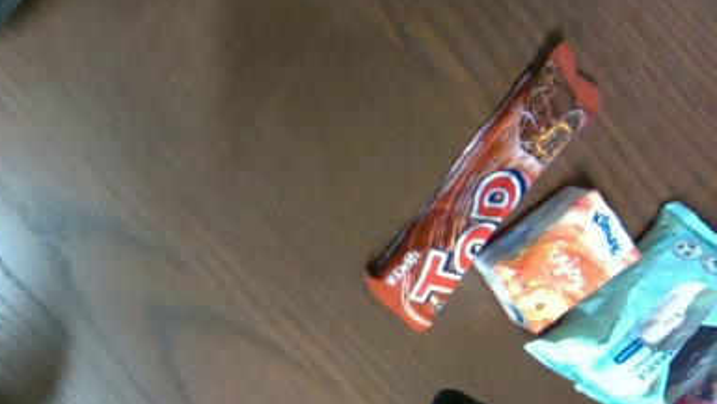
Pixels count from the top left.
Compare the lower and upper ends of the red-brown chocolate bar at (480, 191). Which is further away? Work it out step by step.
Ends: lower (387, 310); upper (586, 53)
Axis, upper to lower (right, down, forward): [-0.57, 0.80, -0.17]
Result: the upper end

